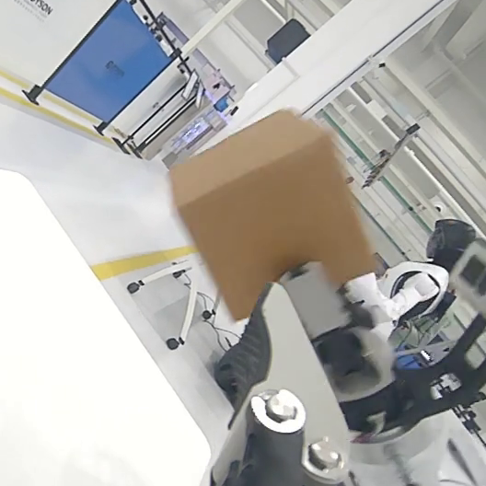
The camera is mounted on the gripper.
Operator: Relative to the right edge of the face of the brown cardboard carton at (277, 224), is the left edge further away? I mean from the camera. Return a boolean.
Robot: False
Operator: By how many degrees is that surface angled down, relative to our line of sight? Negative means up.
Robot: 24
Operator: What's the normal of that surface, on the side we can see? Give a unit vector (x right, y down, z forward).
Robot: (0.20, 0.43, -0.88)
